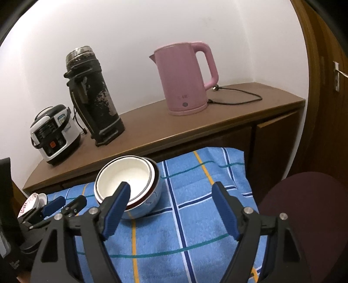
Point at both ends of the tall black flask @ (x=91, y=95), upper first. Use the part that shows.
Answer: (x=76, y=48) and (x=111, y=141)
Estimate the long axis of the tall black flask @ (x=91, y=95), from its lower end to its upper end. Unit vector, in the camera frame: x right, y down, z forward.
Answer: (-0.22, -0.84, -0.50)
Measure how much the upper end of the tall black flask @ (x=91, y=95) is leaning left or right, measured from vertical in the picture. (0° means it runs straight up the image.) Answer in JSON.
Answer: {"direction": "left", "degrees": 21}
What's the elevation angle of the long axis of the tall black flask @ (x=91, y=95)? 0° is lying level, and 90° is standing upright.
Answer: 88°.
